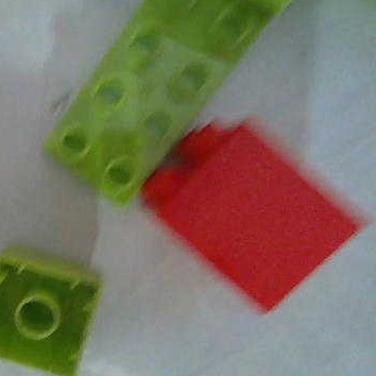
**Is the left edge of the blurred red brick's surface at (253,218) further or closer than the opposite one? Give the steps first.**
Normal (right, down, forward): (0.20, 0.05, -0.98)
Result: closer

